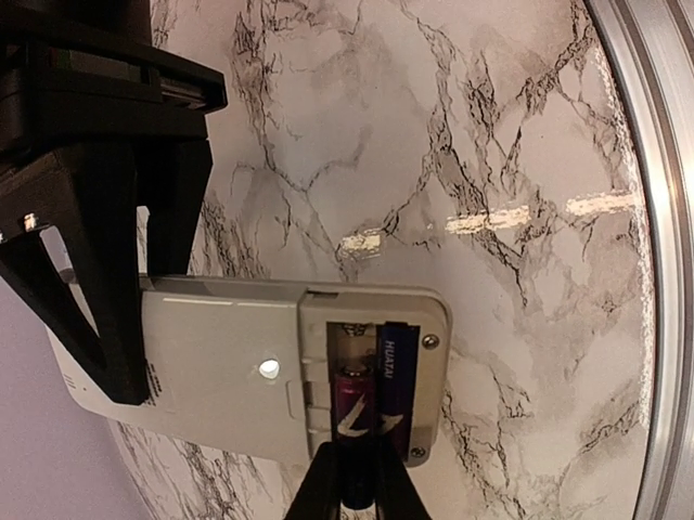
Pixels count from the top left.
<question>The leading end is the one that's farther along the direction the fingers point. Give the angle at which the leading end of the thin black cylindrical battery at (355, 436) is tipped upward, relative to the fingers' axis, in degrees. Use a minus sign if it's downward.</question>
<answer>63</answer>
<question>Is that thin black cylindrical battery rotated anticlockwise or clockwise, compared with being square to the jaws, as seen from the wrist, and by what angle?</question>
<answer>0°</answer>
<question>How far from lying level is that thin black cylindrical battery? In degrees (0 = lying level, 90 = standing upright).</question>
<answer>10°</answer>
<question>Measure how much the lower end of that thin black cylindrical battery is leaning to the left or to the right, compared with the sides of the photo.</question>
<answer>Right by 1°</answer>
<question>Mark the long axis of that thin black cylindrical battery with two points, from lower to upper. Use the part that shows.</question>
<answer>(357, 509) and (354, 363)</answer>
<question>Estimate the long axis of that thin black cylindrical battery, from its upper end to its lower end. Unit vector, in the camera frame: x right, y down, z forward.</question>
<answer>x=0.02, y=1.00, z=-0.07</answer>
